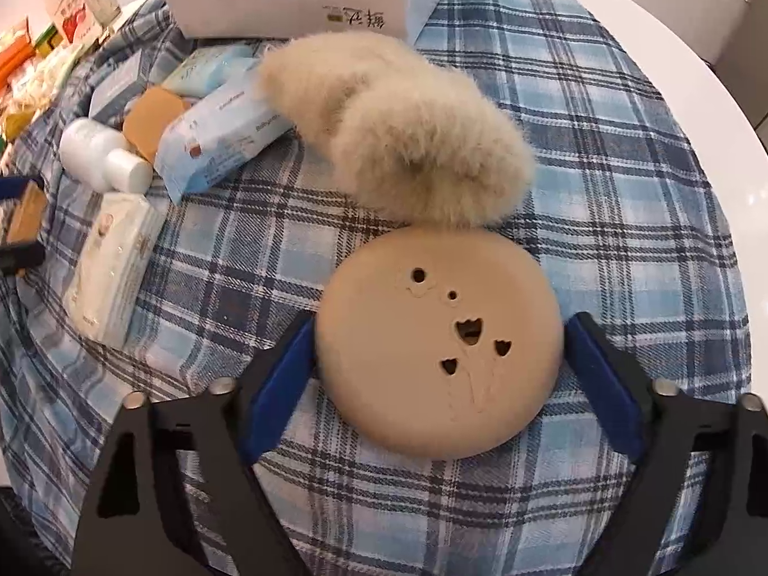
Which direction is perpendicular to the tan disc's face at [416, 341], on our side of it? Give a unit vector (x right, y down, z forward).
(-0.16, -0.29, -0.94)
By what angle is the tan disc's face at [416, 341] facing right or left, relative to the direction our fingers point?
1° left
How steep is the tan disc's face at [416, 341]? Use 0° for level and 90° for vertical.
2°
